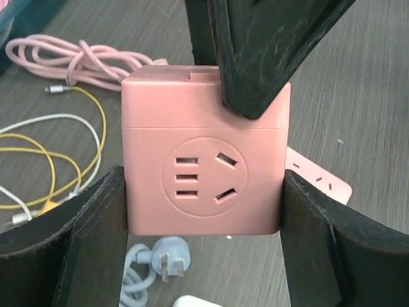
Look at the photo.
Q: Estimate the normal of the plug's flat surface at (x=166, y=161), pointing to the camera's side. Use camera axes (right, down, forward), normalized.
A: [0.01, 0.30, -0.95]
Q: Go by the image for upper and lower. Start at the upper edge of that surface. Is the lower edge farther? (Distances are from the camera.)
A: yep
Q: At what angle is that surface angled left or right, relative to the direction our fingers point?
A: right by 1°
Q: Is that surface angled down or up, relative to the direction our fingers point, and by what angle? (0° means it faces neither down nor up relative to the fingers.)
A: up by 36°
